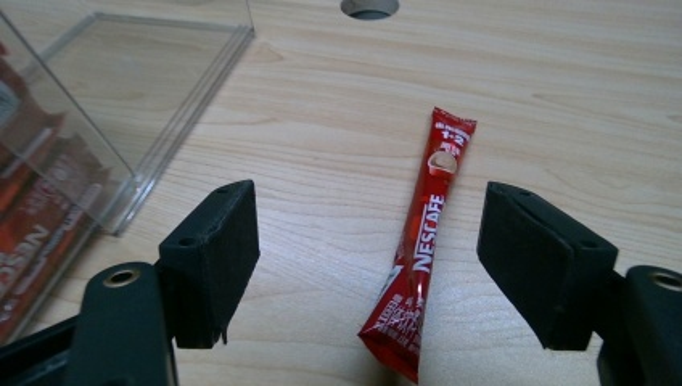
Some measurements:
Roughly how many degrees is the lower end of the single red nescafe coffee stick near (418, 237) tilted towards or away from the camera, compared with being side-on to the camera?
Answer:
38° towards.
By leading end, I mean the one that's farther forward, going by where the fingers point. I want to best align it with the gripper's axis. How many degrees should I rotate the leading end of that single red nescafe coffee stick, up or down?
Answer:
Turn it 34° down.
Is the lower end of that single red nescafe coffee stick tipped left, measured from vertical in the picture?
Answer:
Yes.
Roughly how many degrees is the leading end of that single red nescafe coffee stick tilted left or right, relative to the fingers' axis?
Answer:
25° right.
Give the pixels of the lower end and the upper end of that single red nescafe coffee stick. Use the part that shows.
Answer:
(381, 370) and (453, 111)
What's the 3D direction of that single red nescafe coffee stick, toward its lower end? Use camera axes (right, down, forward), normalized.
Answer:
(-0.35, 0.74, -0.57)
